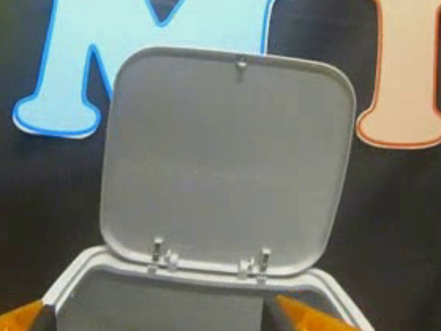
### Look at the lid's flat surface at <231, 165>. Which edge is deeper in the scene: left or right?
the right edge

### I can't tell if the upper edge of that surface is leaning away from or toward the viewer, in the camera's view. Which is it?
toward

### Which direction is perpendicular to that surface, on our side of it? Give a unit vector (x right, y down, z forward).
x=0.16, y=0.25, z=-0.95

